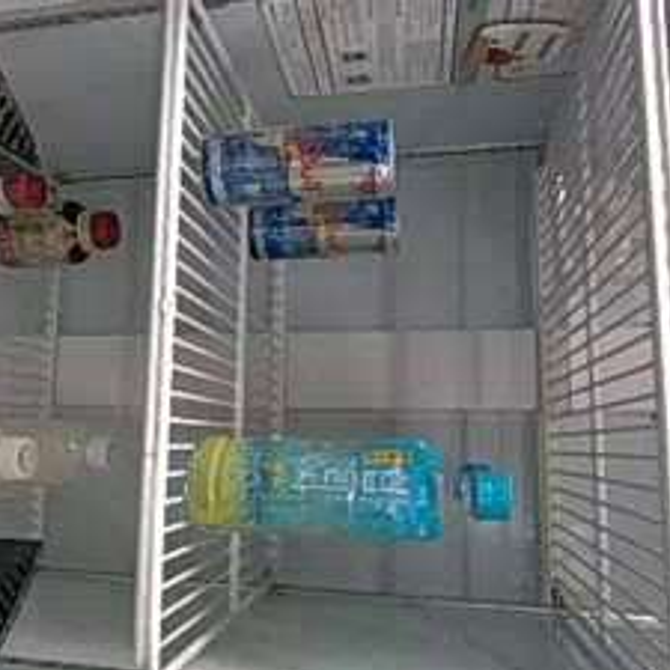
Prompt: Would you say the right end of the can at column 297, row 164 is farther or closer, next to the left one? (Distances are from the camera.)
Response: closer

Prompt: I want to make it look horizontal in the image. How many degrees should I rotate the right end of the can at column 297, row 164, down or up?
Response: turn it 5° down

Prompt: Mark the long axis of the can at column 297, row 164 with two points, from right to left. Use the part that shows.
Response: column 393, row 156 and column 203, row 173

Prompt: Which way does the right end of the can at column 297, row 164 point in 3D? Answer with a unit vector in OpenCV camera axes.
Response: x=0.99, y=-0.03, z=-0.15

